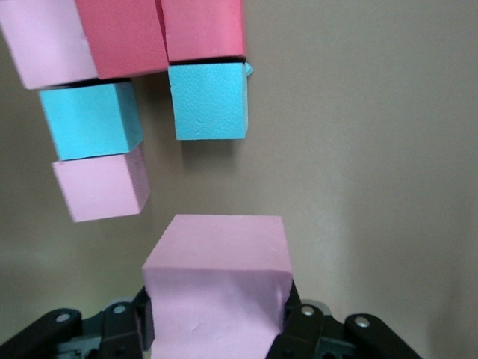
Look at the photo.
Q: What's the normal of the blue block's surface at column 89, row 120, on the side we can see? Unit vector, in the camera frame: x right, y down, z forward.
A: [0.10, 0.33, -0.94]
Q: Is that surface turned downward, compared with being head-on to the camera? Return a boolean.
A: true
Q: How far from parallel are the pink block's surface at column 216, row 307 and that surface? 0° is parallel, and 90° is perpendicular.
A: 8 degrees
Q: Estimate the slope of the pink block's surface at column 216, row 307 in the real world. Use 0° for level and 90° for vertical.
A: 4 degrees
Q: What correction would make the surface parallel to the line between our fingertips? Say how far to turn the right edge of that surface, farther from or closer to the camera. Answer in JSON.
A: {"turn": "farther", "degrees": 2}
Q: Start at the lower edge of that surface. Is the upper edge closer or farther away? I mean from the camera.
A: closer
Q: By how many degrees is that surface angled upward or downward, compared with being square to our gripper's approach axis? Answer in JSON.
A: {"direction": "down", "degrees": 13}
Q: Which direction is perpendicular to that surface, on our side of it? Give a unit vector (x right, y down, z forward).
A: [-0.04, 0.29, -0.95]
